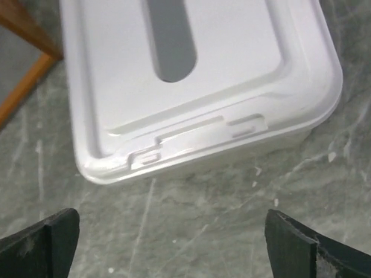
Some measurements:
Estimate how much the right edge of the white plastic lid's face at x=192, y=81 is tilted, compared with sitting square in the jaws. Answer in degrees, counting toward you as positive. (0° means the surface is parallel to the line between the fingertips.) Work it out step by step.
Normal (right, down, forward): [-0.37, -0.24, -0.90]
Line between the fingertips: [1.00, 0.00, 0.00]
Result: 22

